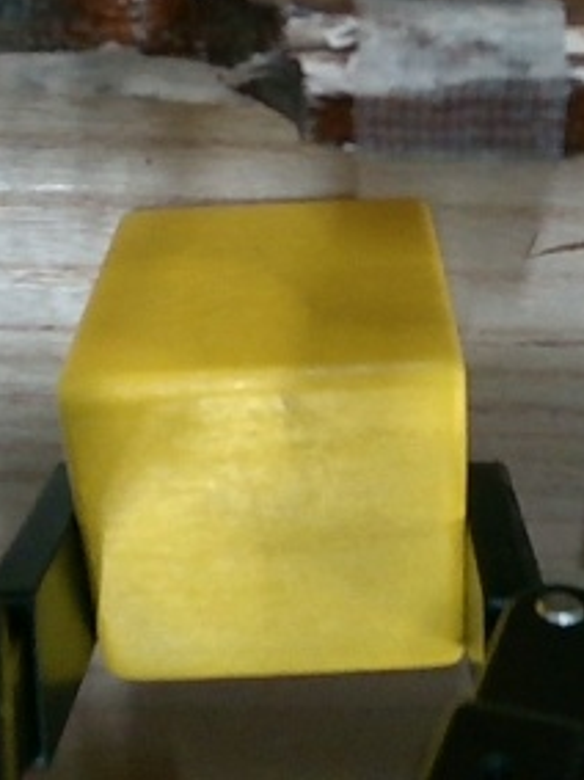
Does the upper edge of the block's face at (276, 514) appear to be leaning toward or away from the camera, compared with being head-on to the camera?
Toward the camera.
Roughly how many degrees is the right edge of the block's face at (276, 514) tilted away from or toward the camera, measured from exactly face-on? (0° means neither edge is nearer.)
Toward the camera by 3 degrees.
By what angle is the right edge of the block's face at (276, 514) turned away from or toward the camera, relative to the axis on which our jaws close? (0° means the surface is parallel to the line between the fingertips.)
0 degrees.
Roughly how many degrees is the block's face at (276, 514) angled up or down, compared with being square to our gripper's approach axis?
Down by 12 degrees.
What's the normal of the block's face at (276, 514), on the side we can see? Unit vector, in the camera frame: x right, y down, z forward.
(-0.03, 0.54, -0.84)
